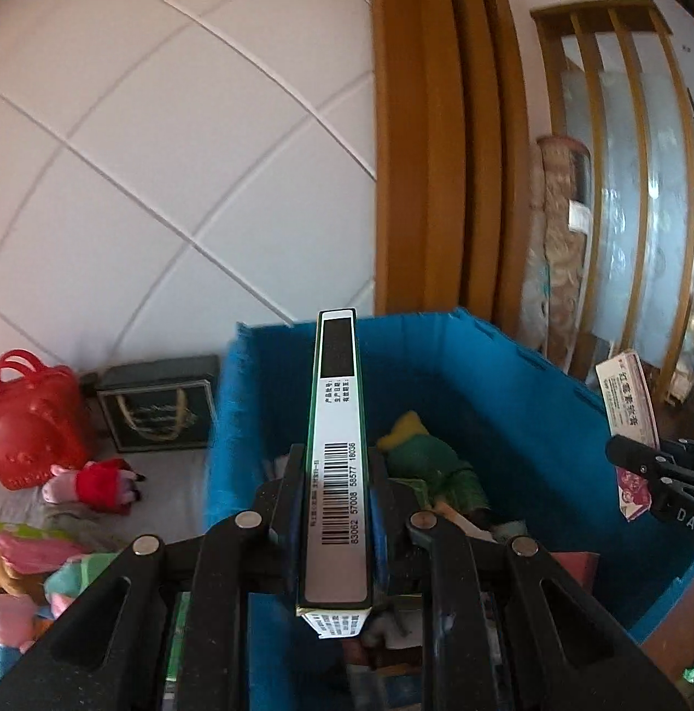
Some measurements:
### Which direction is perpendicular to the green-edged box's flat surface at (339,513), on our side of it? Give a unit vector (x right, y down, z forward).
[-0.05, -0.82, -0.56]

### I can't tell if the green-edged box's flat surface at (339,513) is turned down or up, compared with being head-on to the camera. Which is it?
up

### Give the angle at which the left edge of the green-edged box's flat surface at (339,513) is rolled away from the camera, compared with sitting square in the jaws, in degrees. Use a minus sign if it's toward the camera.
5

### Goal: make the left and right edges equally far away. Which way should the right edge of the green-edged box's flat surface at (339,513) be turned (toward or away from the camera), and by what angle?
turn it away from the camera by 3 deg

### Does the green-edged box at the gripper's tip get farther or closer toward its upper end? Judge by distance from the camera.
farther

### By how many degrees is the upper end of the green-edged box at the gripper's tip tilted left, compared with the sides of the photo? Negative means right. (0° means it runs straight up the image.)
-1

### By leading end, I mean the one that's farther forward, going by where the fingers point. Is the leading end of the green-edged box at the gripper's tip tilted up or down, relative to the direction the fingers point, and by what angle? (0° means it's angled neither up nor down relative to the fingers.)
up by 22 deg

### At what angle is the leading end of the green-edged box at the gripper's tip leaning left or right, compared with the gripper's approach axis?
right by 2 deg

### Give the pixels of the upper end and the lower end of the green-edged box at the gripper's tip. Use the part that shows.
(339,308) and (331,639)

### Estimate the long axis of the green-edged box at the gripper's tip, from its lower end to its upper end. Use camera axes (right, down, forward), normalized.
[-0.01, -0.59, 0.81]

